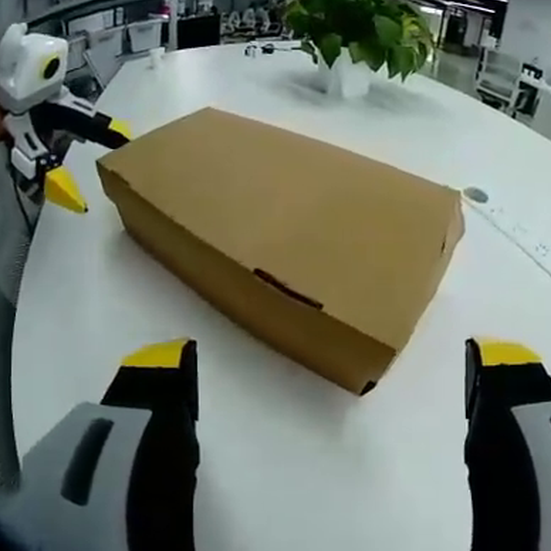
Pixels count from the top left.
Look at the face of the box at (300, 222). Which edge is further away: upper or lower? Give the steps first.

Normal (right, down, forward): [-0.04, -0.63, -0.78]
Result: upper

